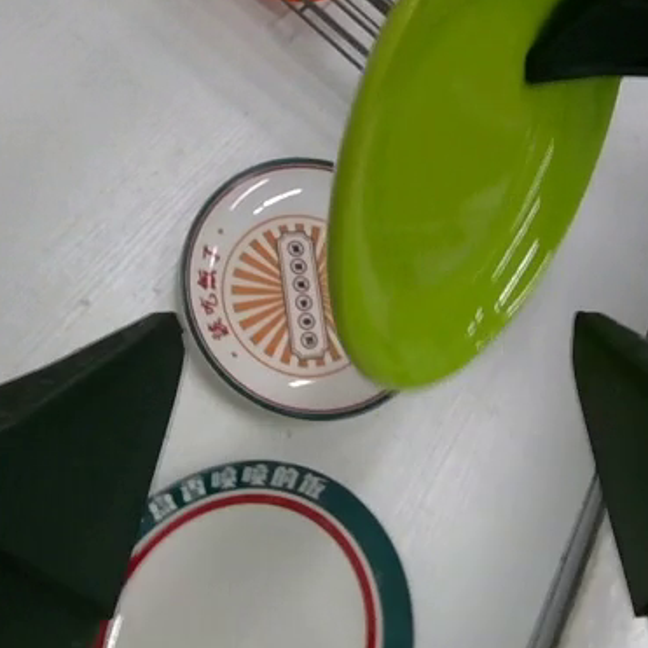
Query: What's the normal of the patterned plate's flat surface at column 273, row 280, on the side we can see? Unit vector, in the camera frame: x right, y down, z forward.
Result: [0.34, -0.20, -0.92]
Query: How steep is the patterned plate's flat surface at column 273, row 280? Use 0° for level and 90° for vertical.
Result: 2°
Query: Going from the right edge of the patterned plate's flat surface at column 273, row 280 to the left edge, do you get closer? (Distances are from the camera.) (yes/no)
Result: yes
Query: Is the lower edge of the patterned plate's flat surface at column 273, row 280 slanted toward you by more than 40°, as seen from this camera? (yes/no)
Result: no
